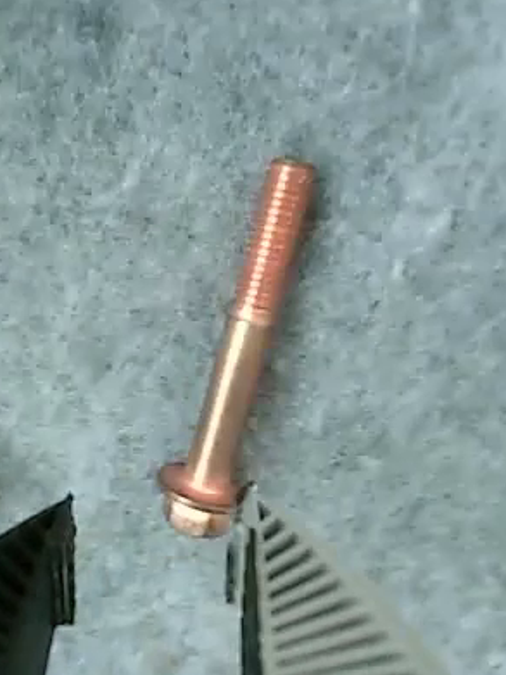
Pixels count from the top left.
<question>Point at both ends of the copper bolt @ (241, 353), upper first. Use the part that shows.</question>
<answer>(300, 161) and (186, 534)</answer>
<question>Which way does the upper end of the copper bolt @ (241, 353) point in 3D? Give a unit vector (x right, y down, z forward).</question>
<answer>x=0.28, y=-0.94, z=-0.21</answer>
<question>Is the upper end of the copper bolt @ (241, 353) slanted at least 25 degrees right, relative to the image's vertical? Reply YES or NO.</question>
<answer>NO</answer>
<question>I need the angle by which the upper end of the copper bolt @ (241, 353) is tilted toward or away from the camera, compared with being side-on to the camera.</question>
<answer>toward by 14 degrees</answer>
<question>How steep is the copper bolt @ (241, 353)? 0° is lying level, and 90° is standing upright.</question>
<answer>4 degrees</answer>
